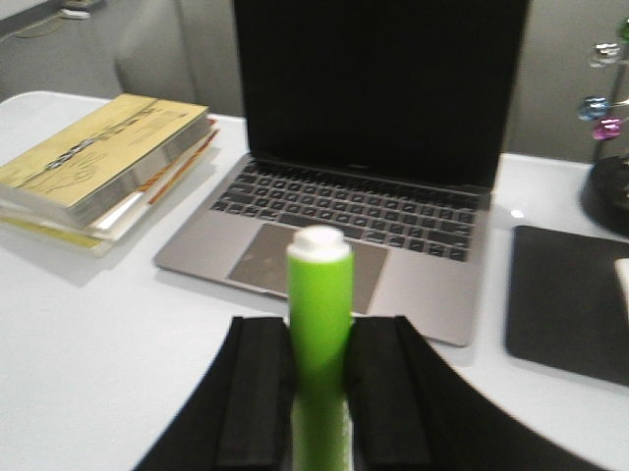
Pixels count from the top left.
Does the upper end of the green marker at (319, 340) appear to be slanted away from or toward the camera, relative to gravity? Away
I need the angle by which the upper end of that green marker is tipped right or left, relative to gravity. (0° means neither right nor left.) 6° right
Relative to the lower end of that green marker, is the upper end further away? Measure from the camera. Nope
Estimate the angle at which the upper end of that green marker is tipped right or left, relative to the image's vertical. 0°
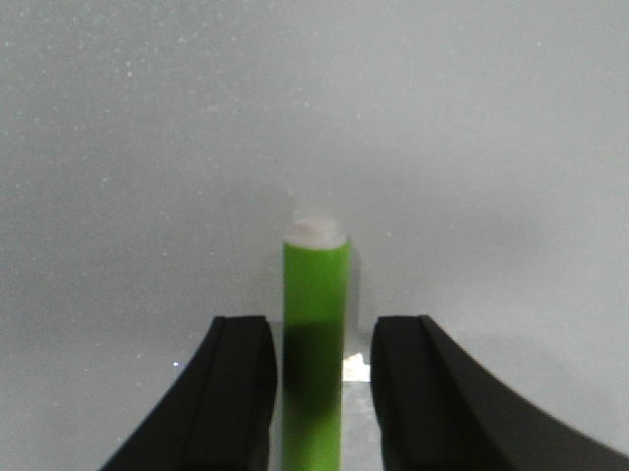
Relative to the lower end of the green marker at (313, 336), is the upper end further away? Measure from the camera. Nope
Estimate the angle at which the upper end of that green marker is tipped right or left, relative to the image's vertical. 1° right
